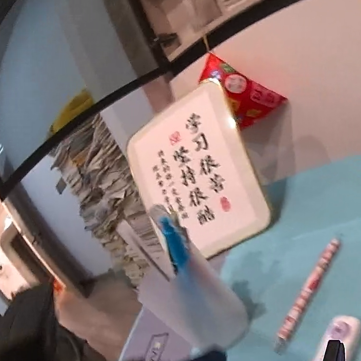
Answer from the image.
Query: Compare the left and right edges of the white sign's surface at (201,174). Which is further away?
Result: The left edge
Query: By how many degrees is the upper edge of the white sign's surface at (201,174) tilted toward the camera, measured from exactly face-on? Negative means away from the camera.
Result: 0
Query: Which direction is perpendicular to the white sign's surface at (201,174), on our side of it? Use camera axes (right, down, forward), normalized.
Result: x=-0.54, y=0.02, z=-0.84
